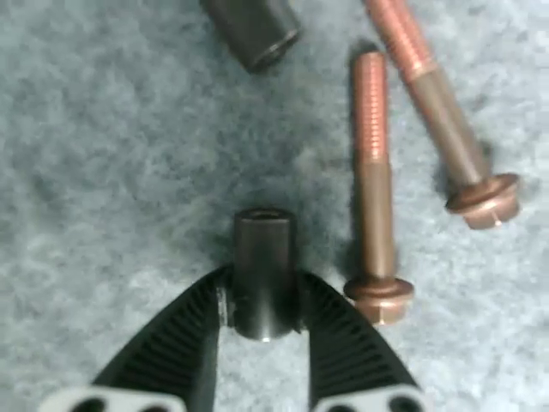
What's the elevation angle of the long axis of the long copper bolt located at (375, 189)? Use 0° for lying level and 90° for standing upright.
2°

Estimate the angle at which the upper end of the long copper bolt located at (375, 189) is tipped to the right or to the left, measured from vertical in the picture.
3° to the left

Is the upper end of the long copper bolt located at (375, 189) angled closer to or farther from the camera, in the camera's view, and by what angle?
7° closer to the camera

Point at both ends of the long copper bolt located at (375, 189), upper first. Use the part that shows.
(368, 50) and (383, 324)

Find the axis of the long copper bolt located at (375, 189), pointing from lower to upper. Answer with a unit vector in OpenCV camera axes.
(-0.09, -0.99, -0.13)

